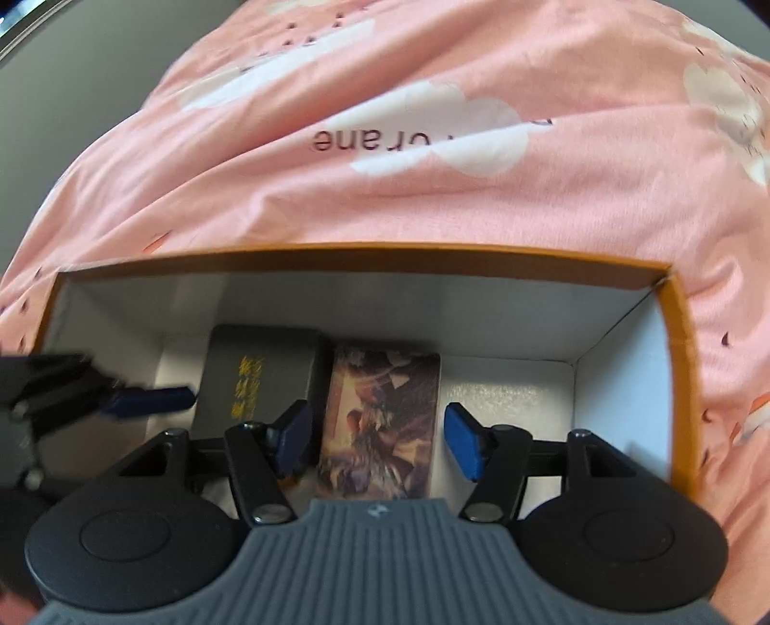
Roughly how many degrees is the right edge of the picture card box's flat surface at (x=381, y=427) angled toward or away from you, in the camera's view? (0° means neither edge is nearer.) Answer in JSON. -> {"direction": "toward", "degrees": 6}
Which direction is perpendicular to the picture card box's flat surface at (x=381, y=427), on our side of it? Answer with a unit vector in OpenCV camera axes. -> (-0.10, -0.39, -0.91)
